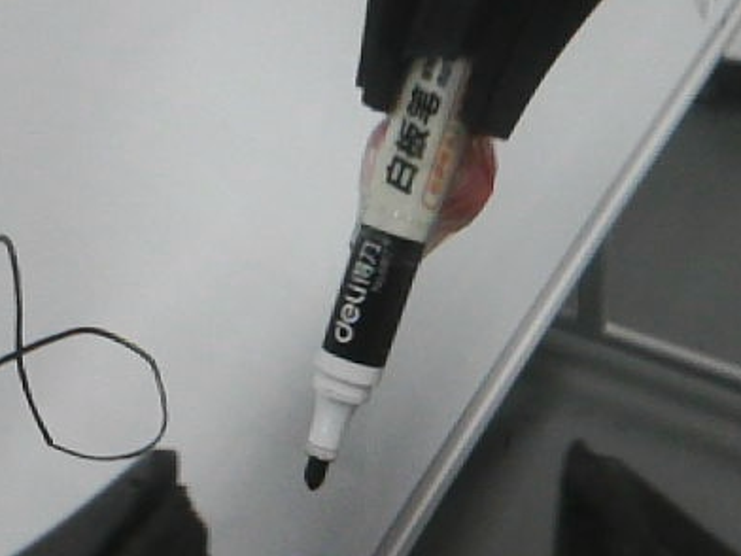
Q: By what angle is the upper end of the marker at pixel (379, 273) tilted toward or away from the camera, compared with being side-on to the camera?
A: 8 deg toward.
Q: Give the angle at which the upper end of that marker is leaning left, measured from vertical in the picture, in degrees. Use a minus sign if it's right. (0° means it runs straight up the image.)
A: -18
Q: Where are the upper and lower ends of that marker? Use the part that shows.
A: (450, 55) and (309, 488)
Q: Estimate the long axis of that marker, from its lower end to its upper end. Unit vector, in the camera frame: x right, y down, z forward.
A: x=0.31, y=-0.94, z=-0.14
